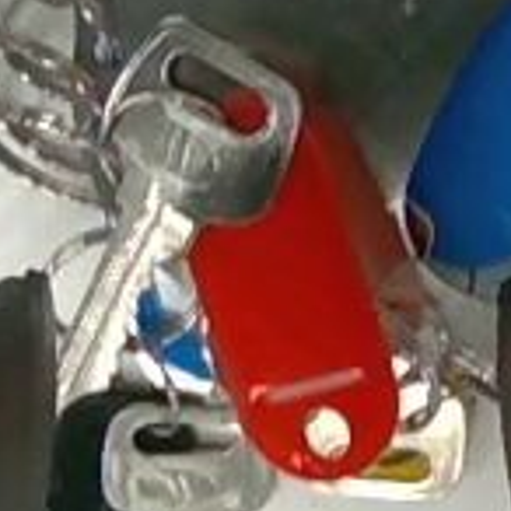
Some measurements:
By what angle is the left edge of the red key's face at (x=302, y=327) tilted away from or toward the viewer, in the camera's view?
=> 11° away
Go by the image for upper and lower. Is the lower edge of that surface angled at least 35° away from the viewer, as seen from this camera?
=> nope
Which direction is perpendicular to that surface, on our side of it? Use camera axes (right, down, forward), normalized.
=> [-0.22, 0.20, -0.96]
